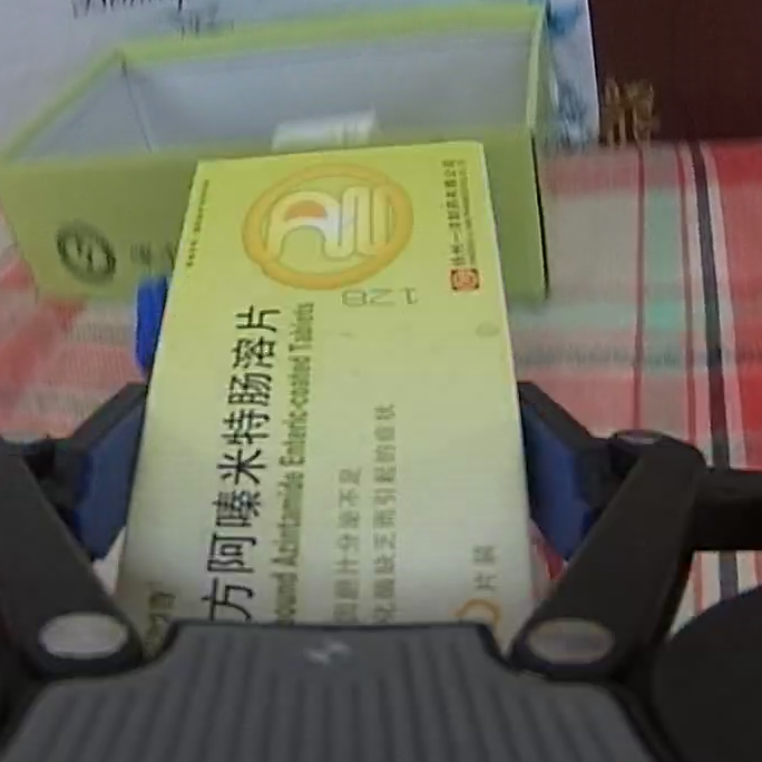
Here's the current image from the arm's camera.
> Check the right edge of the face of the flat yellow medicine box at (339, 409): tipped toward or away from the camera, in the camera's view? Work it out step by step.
Normal (right, down, forward): x=-0.10, y=-0.50, z=-0.86
Result: toward
